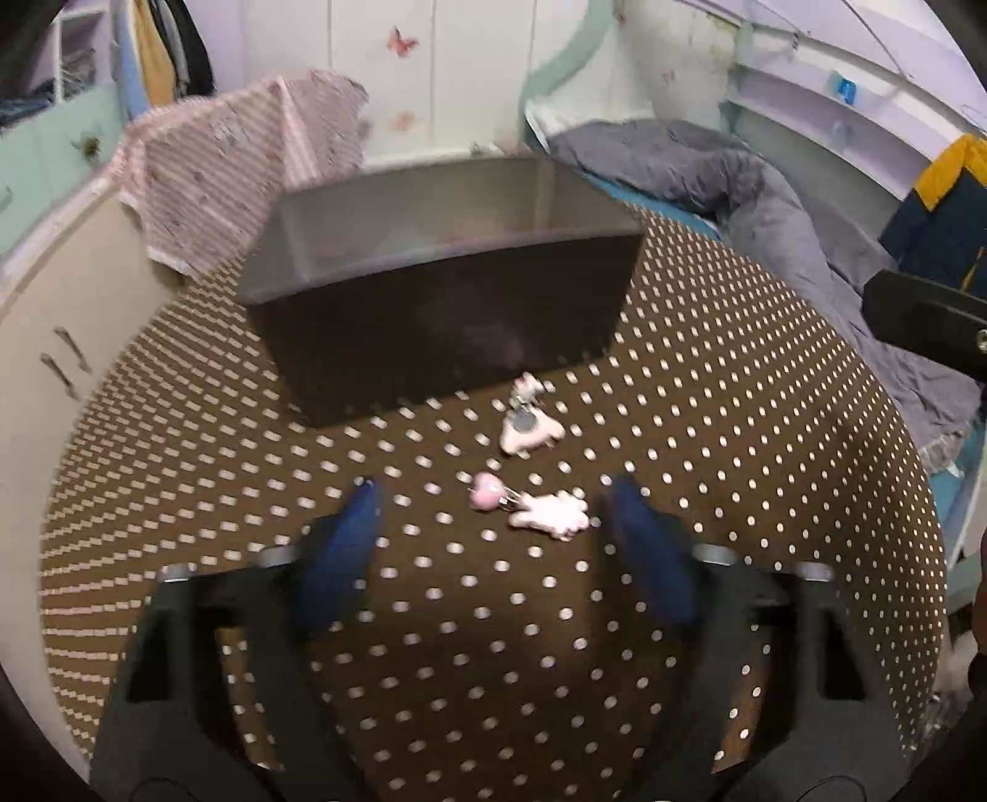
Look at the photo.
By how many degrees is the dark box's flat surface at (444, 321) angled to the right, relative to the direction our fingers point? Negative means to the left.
23

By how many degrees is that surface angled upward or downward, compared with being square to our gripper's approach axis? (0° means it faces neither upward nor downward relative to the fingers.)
35° down

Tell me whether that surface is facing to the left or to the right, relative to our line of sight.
Right

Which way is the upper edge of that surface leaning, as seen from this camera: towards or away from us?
Towards

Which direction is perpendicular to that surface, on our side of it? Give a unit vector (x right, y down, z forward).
(0.32, 0.76, -0.57)

